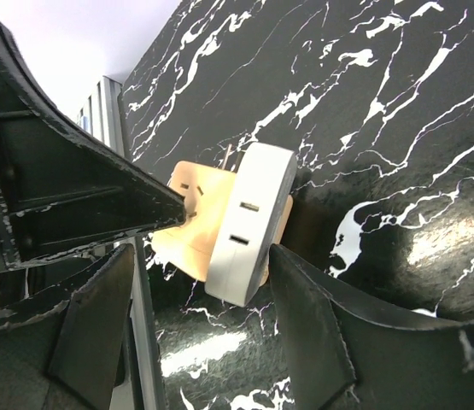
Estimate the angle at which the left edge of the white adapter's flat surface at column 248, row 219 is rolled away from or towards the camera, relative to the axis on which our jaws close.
away from the camera by 23°
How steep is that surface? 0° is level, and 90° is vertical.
26°
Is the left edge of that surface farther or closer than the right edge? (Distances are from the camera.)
farther
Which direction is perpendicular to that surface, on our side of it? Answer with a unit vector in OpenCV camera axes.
x=-0.31, y=-0.11, z=-0.95
